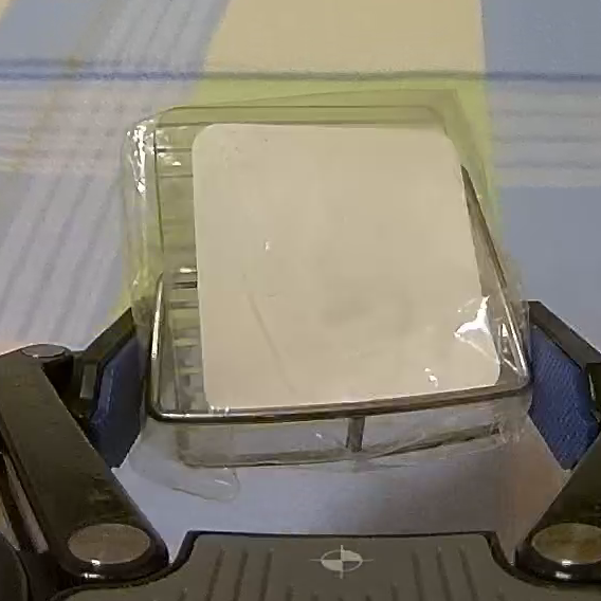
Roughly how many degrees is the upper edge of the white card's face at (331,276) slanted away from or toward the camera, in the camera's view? away from the camera by 18 deg
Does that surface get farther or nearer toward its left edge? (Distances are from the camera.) nearer
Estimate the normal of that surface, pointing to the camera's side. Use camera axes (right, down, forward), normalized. x=0.11, y=-0.27, z=-0.96
